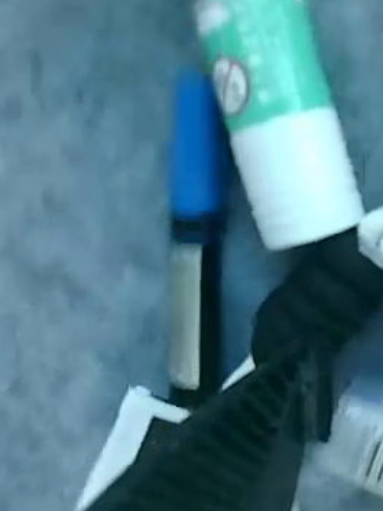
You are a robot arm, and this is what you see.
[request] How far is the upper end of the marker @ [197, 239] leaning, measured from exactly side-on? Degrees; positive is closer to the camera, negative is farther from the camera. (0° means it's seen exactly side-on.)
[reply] 11
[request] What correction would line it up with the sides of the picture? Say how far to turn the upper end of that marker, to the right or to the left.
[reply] Turn it 1 degree to the left.
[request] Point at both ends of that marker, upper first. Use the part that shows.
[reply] [201, 72] and [193, 407]
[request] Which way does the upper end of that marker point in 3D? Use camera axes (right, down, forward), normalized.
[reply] [0.02, -0.98, -0.20]
